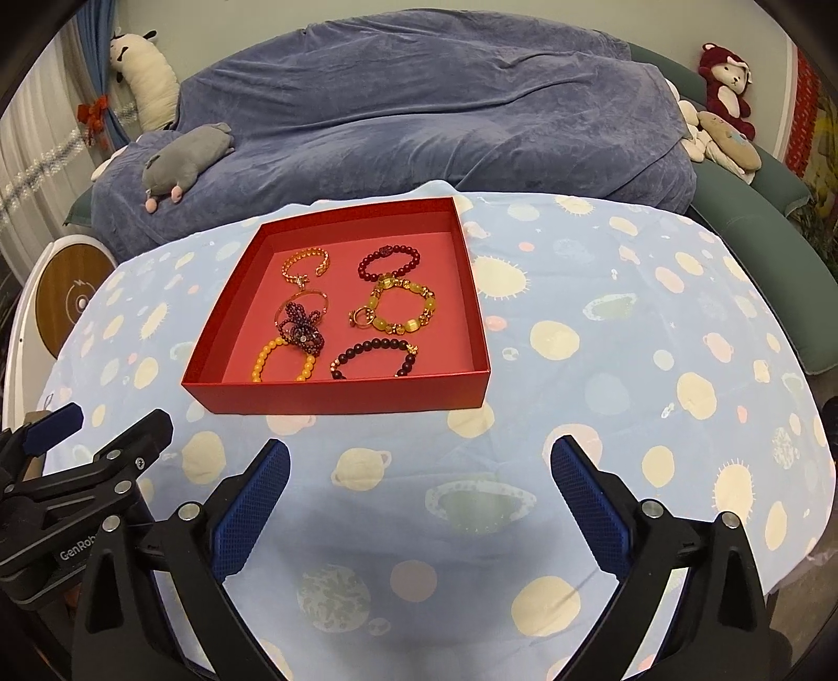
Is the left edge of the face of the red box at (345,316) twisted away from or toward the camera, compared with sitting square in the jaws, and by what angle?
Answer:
4 deg away
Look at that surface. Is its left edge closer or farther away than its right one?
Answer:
Farther away
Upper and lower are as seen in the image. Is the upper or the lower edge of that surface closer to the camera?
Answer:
Lower
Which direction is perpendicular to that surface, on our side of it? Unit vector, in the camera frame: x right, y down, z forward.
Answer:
x=-0.07, y=-0.62, z=-0.78
